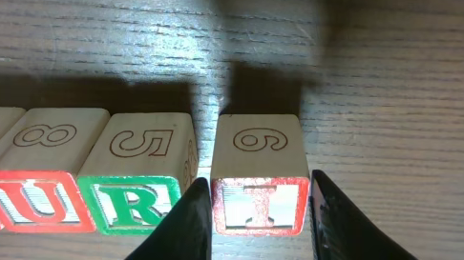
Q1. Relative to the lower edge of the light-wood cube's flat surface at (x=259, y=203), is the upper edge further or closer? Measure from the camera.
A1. Closer.

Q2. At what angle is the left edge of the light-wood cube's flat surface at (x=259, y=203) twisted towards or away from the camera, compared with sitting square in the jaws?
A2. Towards the camera by 1°.

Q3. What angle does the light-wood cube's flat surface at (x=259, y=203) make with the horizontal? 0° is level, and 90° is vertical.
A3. 3°.

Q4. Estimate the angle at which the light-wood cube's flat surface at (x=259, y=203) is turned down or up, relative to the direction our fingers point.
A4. Down by 5°.

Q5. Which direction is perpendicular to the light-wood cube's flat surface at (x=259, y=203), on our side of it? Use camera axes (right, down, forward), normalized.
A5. x=-0.04, y=0.60, z=-0.80

